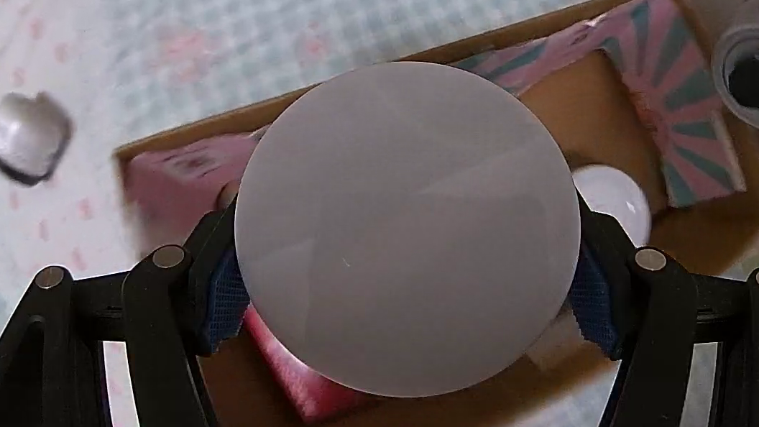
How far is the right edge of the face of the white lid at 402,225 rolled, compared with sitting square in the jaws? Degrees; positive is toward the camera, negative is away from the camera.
2
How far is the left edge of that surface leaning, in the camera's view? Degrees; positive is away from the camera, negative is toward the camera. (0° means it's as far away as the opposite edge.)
2
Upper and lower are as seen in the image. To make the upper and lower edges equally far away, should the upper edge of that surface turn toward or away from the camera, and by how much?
turn it 1° toward the camera
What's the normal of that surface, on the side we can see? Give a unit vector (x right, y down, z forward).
x=-0.09, y=-0.04, z=-0.99
